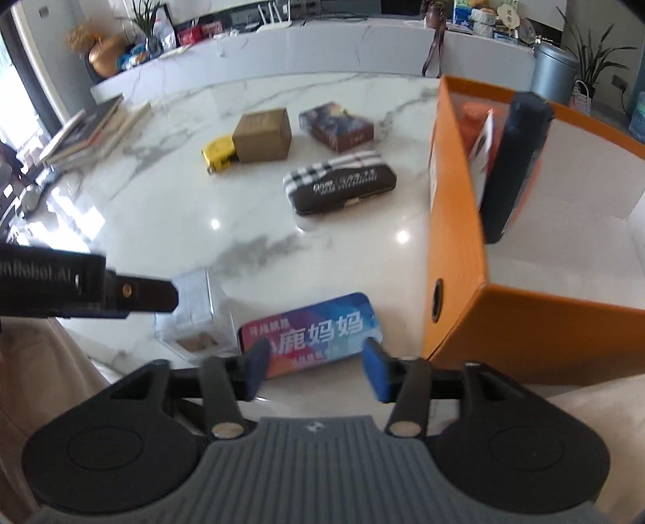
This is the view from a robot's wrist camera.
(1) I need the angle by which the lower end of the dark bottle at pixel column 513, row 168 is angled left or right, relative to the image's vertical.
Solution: Left by 21 degrees.
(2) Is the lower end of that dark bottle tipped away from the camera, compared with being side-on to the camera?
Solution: Yes.
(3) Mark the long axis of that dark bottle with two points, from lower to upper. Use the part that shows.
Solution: column 481, row 240 and column 537, row 95
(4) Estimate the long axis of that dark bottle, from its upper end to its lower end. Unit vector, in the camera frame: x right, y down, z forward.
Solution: x=0.03, y=0.62, z=0.78
